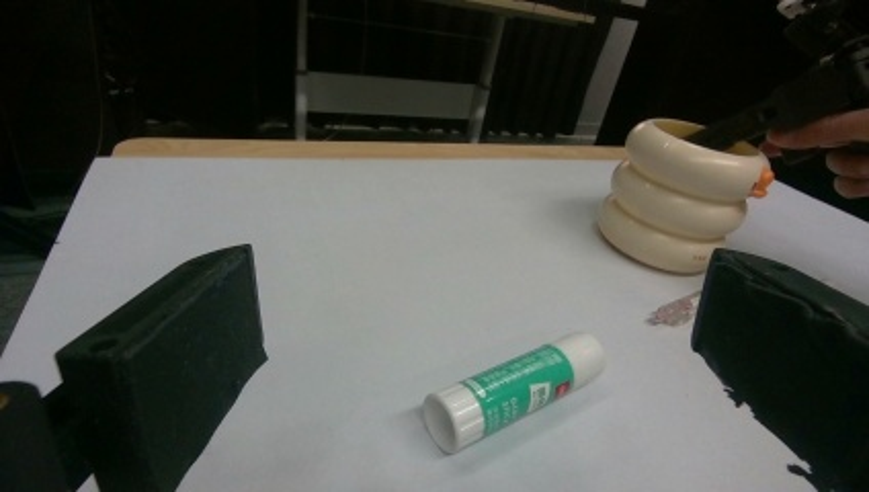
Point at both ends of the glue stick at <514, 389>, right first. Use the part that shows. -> <601, 347> and <428, 431>
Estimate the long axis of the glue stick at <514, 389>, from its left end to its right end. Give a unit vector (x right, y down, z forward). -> (0.83, -0.18, 0.53)
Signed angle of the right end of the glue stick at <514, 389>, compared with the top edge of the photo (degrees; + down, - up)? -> -26
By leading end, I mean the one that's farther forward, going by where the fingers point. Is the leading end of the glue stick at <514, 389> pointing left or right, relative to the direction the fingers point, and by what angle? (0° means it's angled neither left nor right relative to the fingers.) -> Right by 56°.
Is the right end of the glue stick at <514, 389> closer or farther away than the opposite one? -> Farther away.
